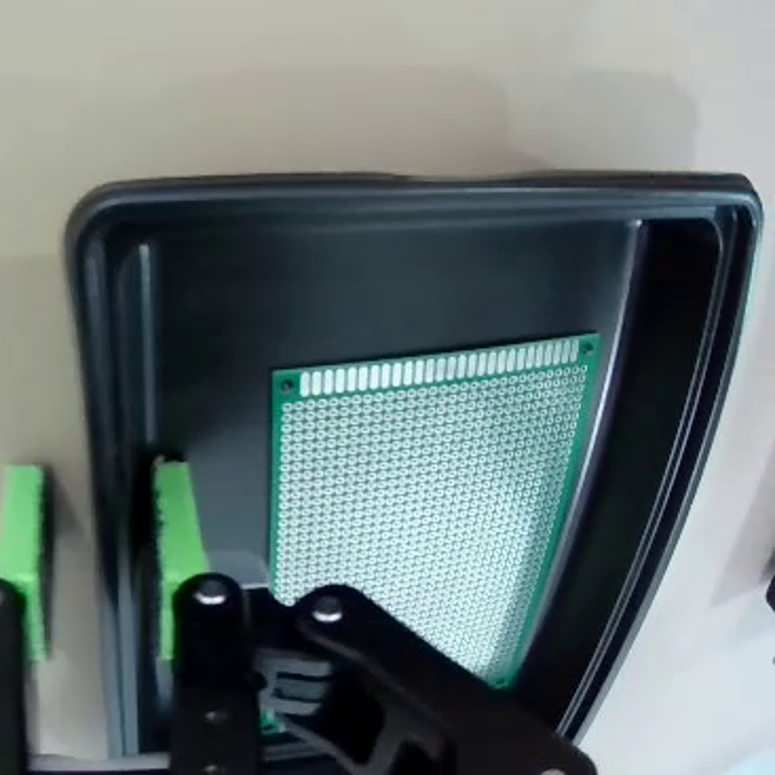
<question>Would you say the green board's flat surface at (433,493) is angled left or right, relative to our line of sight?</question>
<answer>Right</answer>
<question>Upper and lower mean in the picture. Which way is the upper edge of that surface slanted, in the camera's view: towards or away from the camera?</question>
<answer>Towards</answer>
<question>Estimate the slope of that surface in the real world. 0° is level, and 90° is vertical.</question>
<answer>1 degree</answer>
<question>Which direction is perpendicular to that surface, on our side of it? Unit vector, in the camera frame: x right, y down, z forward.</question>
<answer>(0.36, 0.46, -0.81)</answer>
